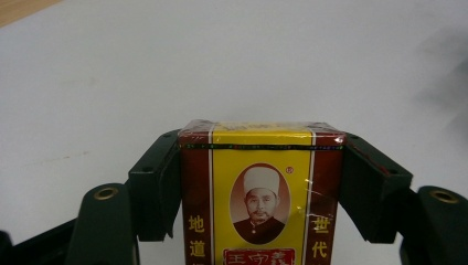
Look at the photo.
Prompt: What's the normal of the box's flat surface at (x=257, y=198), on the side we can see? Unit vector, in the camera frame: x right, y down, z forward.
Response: [0.01, 0.25, -0.97]

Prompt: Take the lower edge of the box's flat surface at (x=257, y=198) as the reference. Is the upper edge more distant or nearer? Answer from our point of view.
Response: Nearer

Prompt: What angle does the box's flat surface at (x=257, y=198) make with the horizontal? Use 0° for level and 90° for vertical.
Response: 40 degrees

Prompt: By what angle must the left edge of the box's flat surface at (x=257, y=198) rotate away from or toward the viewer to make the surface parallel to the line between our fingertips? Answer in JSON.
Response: {"turn": "none", "degrees": 0}

